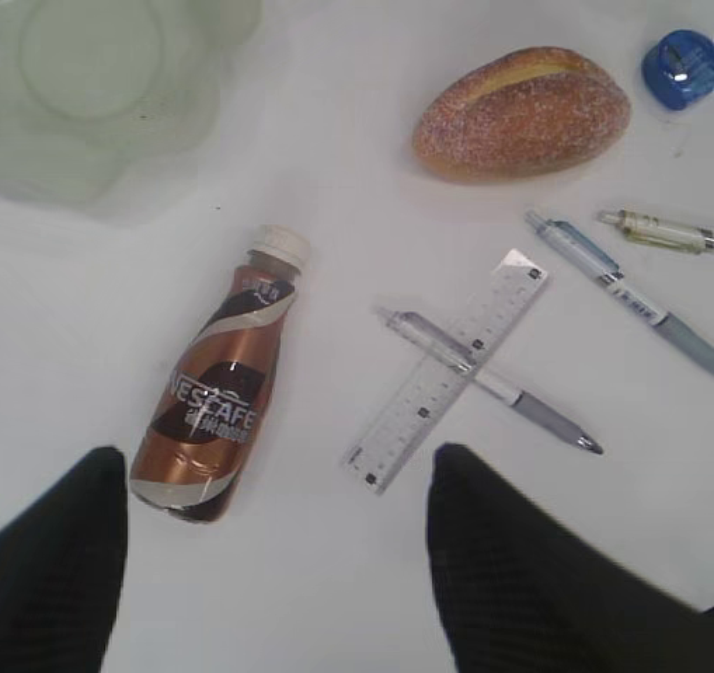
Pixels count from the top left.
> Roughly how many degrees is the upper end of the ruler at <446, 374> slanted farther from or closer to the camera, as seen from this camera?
3° farther from the camera
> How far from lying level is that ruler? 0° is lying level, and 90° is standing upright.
2°
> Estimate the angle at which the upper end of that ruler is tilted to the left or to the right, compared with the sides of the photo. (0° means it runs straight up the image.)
39° to the right
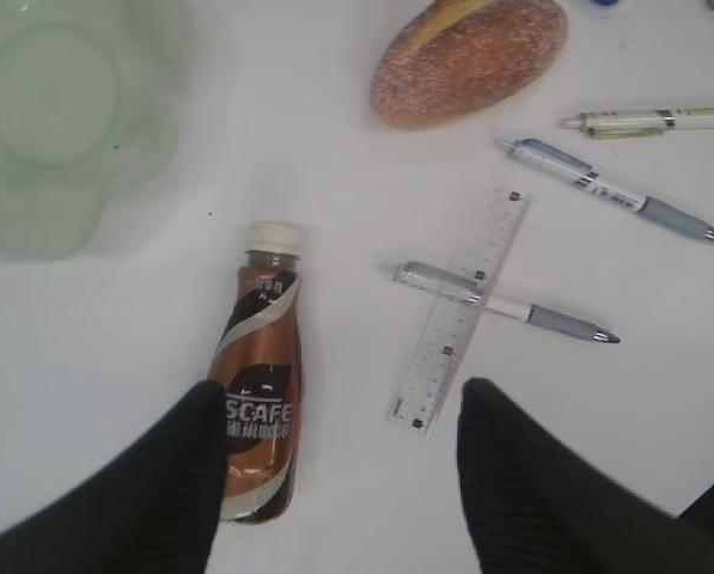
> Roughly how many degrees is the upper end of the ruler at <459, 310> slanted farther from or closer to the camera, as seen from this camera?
3° closer to the camera
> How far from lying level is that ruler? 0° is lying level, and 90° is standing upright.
2°
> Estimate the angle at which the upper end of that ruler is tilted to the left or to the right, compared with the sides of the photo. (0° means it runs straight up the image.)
24° to the right
